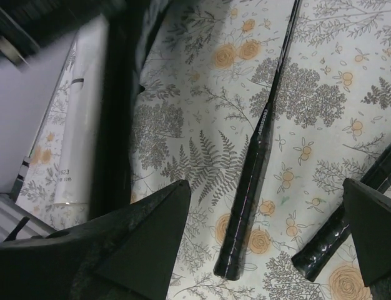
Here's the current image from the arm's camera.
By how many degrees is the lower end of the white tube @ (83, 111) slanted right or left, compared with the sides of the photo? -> 7 degrees left
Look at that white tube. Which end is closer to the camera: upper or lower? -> the lower end
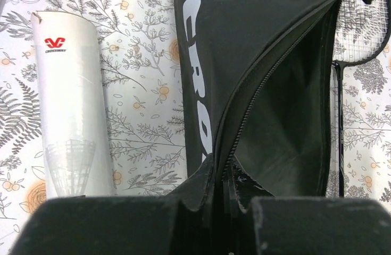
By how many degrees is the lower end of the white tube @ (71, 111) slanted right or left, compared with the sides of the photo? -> 5 degrees right
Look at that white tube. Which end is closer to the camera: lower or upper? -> the lower end
